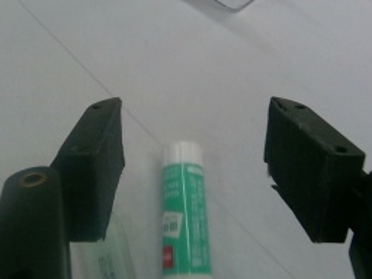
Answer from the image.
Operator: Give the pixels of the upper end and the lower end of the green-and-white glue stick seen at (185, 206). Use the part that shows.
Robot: (181, 141) and (189, 278)
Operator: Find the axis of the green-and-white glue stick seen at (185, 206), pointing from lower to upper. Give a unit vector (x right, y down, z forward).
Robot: x=-0.05, y=-0.90, z=0.43
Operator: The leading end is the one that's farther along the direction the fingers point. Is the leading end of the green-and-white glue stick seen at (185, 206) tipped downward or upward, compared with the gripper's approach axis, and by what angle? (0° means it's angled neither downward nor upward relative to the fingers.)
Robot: Up by 40°
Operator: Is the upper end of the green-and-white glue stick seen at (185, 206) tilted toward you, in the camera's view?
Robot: No
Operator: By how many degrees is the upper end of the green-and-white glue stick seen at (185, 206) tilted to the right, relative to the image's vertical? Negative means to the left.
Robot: -3
